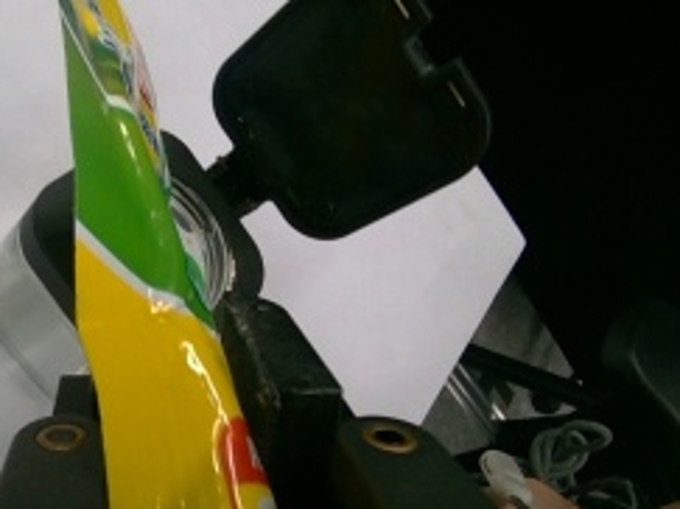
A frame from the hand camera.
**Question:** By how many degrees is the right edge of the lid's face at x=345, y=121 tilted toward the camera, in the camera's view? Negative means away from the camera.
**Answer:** 21

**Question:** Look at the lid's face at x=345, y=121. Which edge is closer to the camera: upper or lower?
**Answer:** upper

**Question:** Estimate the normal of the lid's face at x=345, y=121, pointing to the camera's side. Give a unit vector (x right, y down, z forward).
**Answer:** x=-0.36, y=0.41, z=-0.84

